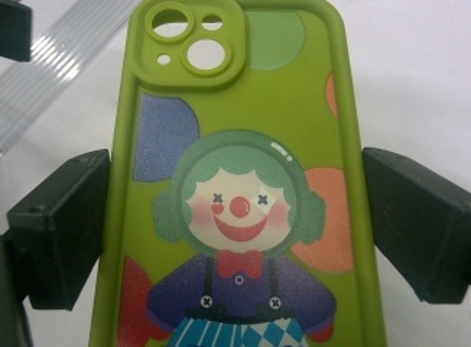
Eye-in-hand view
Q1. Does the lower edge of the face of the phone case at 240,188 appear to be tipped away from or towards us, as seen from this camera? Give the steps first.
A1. Normal (right, down, forward): (0.05, -0.32, -0.95)
Result: towards us

